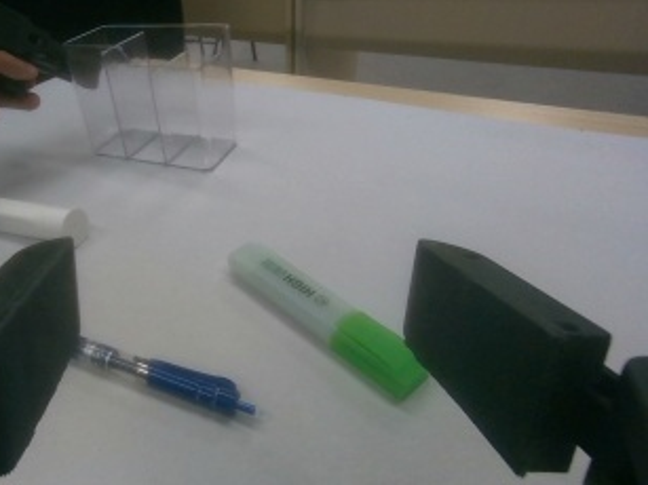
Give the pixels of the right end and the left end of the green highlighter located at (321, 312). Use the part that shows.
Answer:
(421, 384) and (234, 249)
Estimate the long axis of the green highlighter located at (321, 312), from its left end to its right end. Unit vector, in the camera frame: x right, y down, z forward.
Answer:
[0.74, 0.44, -0.51]
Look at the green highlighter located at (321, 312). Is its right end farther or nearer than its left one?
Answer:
nearer
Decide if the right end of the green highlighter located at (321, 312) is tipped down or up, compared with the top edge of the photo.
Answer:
down
